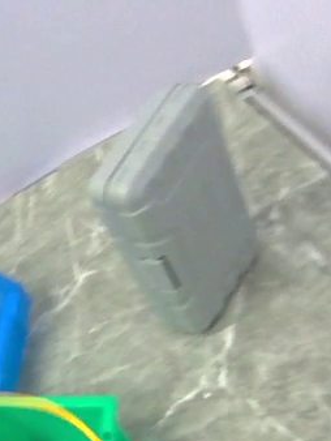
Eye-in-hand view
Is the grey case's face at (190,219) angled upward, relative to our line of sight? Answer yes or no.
no

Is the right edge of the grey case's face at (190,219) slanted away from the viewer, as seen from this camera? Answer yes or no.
yes

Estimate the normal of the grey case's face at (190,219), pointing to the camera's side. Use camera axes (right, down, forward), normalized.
x=0.83, y=0.17, z=-0.54

